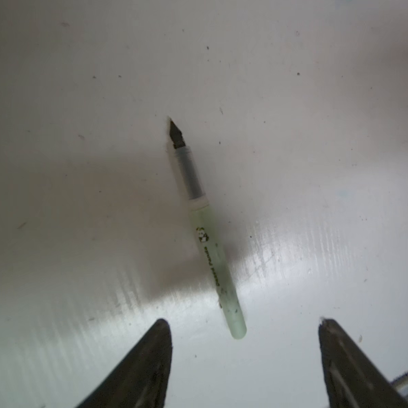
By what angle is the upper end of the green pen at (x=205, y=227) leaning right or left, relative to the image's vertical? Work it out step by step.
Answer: Ends: upper (x=172, y=119); lower (x=240, y=338)
Result: 17° left
